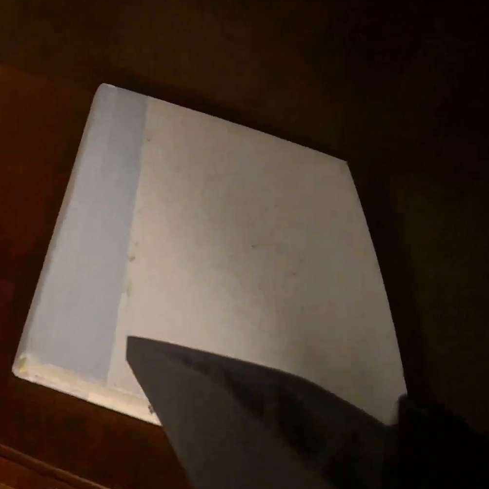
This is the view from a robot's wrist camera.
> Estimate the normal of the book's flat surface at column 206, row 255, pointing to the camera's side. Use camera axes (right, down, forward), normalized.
x=0.47, y=-0.63, z=-0.62
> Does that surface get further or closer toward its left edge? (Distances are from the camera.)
Closer.
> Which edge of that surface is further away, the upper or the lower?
Upper.
